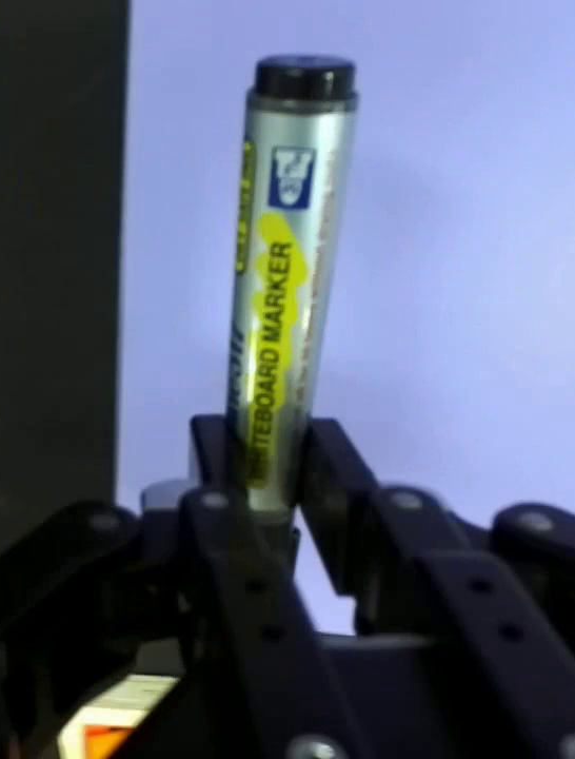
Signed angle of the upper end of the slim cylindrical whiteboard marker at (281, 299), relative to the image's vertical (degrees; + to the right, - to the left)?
6
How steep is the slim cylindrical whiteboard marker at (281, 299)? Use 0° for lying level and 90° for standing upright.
4°
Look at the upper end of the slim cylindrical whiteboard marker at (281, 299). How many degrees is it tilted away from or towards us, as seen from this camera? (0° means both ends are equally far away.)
26° towards
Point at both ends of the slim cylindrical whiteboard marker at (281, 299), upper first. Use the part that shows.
(308, 57) and (256, 522)
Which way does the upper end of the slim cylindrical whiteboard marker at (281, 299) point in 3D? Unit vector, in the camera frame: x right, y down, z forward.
(0.10, -0.86, -0.49)
